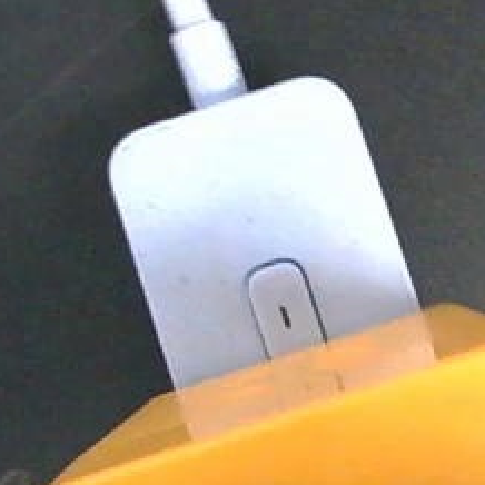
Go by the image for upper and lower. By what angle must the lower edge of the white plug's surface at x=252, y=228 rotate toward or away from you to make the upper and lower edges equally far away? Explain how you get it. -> Normal (right, down, forward): x=-0.13, y=-0.04, z=-0.99
Result: turn it 3° away from me
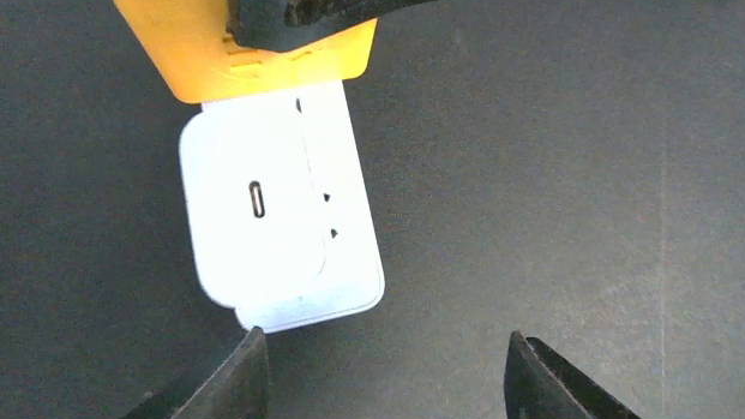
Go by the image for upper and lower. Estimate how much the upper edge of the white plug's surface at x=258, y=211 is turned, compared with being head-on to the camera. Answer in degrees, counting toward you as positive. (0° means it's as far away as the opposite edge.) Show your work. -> Normal (right, down, forward): x=0.14, y=-0.11, z=-0.98
Result: -6
